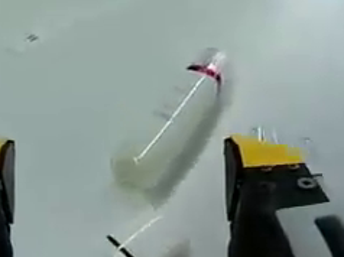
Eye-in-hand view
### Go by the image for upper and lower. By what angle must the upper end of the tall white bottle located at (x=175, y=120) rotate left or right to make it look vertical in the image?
turn it left by 36 degrees

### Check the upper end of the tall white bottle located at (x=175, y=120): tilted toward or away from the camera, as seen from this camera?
away

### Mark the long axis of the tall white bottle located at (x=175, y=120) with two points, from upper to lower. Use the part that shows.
(x=222, y=52) and (x=123, y=185)

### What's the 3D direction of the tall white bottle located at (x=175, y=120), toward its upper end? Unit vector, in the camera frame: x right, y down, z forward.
(0.50, -0.69, 0.52)

